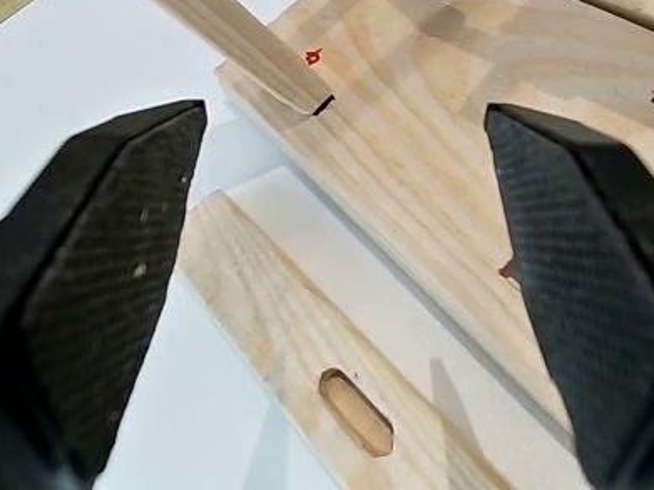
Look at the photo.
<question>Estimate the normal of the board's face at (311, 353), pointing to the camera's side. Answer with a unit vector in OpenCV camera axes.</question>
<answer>x=-0.32, y=-0.30, z=-0.90</answer>
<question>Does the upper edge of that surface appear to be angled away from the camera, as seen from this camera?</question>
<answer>Yes.</answer>
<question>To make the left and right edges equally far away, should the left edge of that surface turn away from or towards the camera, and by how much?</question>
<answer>Turn it towards the camera by 20°.</answer>
